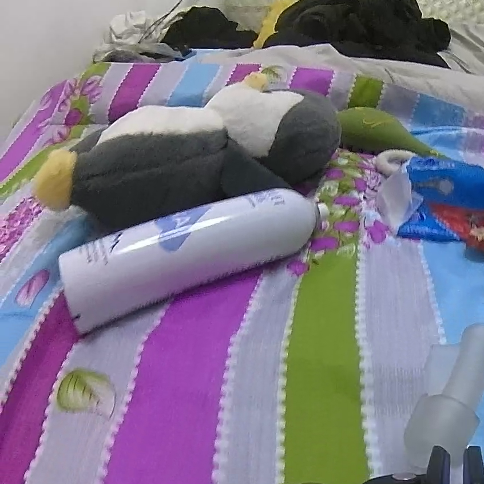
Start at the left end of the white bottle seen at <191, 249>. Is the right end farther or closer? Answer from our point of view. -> farther
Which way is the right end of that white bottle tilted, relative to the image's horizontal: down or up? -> up
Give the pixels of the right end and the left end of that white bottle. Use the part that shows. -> <323, 210> and <66, 300>
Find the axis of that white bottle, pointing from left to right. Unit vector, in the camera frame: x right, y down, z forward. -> x=0.90, y=-0.25, z=0.36
